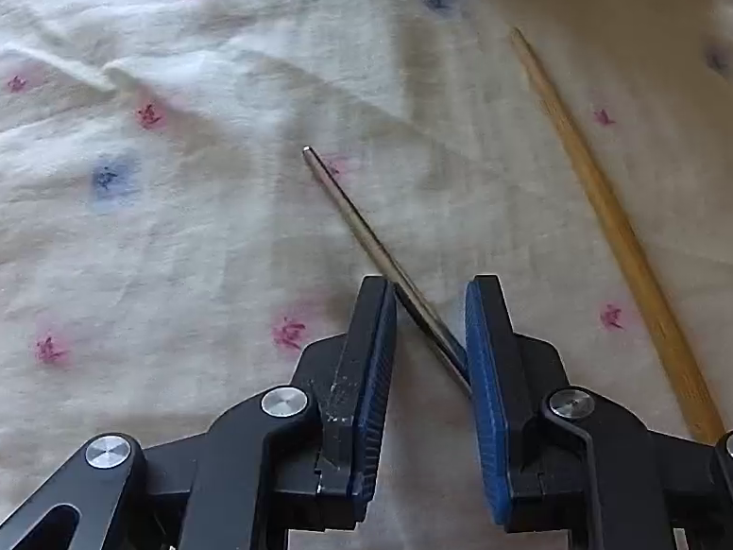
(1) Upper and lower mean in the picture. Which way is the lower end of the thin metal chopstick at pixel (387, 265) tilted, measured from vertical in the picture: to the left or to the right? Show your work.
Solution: Ends: lower (474, 380); upper (303, 147)
Result: right
